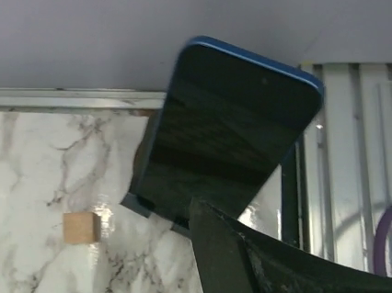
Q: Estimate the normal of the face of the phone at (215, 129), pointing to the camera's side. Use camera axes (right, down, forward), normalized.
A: x=-0.28, y=0.66, z=-0.69
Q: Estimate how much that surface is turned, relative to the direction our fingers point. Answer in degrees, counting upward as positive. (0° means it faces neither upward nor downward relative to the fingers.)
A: -1
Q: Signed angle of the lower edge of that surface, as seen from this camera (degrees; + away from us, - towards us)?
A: 41
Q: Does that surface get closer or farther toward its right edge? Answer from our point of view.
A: Closer
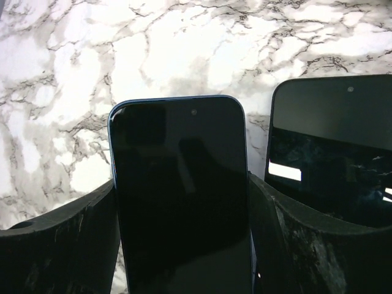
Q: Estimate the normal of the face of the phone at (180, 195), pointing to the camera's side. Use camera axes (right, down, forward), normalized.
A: x=0.14, y=0.08, z=-0.99
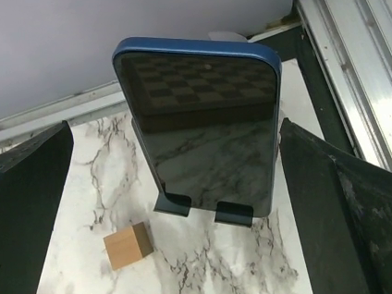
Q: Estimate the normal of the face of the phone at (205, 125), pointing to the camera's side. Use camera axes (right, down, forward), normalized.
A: x=-0.15, y=0.85, z=-0.50
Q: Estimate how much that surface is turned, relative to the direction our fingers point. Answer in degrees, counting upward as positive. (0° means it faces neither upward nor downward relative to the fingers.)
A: 0
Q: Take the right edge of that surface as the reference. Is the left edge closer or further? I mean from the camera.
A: Further
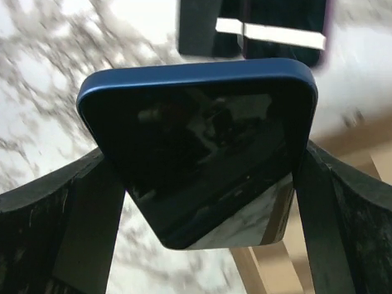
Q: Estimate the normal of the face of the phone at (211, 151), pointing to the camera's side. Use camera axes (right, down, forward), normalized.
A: x=-0.01, y=0.80, z=-0.60
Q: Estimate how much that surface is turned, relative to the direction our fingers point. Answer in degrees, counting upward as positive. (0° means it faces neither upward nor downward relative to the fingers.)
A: 5
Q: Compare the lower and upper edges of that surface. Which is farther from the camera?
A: Lower
